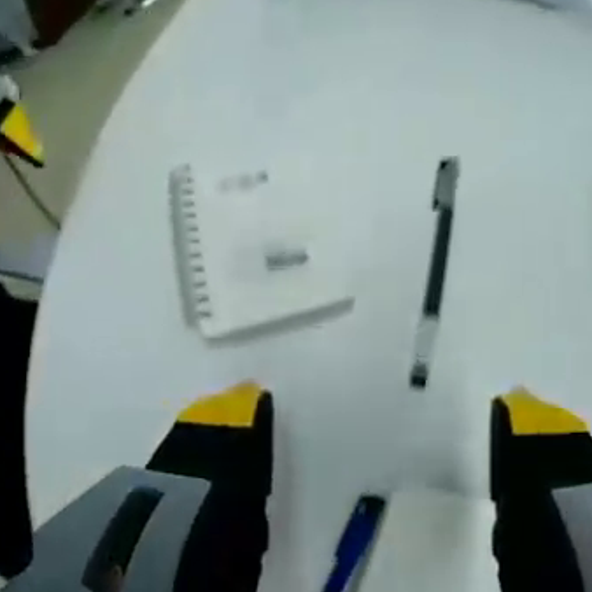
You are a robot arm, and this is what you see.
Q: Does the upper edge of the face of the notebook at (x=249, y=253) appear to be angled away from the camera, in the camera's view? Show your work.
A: Normal (right, down, forward): (-0.06, -0.28, -0.96)
Result: Yep.
